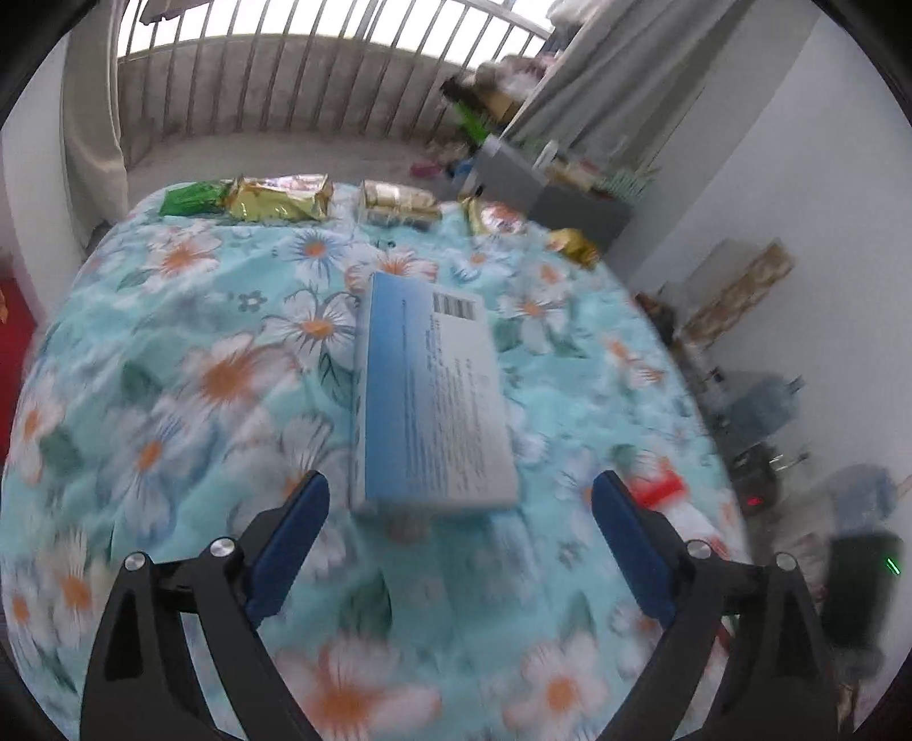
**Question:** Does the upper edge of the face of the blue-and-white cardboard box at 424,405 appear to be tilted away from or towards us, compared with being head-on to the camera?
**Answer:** Away

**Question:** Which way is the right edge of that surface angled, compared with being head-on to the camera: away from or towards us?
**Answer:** Away

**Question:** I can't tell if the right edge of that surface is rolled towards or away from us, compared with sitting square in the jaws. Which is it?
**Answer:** Away

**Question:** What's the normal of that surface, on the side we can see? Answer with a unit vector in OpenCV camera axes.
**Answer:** x=0.36, y=-0.52, z=-0.78

